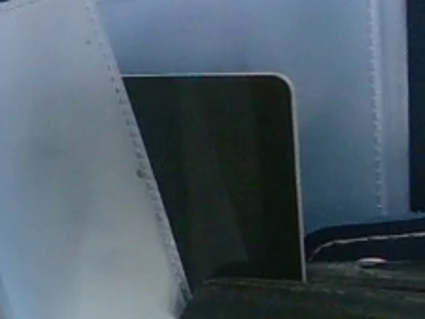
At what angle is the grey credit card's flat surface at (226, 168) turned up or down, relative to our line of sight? 8° down
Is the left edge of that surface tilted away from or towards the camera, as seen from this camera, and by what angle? 19° away
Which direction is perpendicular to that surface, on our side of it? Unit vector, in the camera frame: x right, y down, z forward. x=-0.33, y=0.13, z=-0.93
